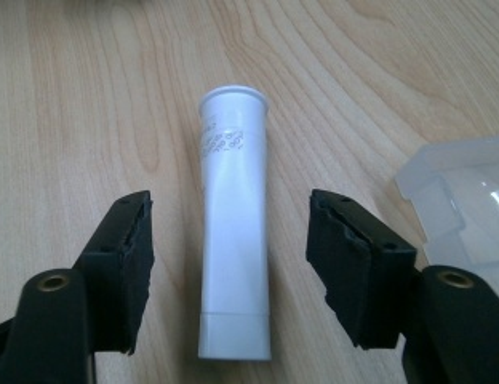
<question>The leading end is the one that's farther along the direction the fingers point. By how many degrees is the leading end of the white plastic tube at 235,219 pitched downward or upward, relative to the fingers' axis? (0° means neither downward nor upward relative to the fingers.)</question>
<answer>50 degrees up</answer>
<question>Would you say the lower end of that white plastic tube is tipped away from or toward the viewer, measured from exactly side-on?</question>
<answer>Toward</answer>
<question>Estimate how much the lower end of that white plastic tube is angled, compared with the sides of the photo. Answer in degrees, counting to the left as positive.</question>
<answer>0</answer>
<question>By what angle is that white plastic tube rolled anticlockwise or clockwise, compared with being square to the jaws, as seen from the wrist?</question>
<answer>2 degrees clockwise</answer>
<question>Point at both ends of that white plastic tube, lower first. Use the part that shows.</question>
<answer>236,360 and 234,85</answer>
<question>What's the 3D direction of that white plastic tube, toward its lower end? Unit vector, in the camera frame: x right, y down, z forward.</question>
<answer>[0.02, 0.93, -0.37]</answer>
